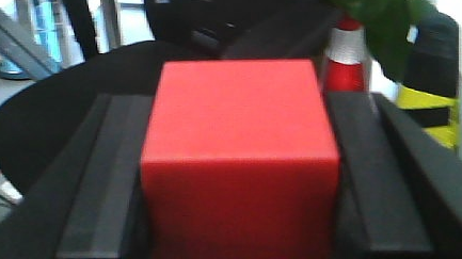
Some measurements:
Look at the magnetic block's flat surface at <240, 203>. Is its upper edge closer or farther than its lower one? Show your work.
Normal (right, down, forward): (0.00, 0.61, -0.79)
Result: closer
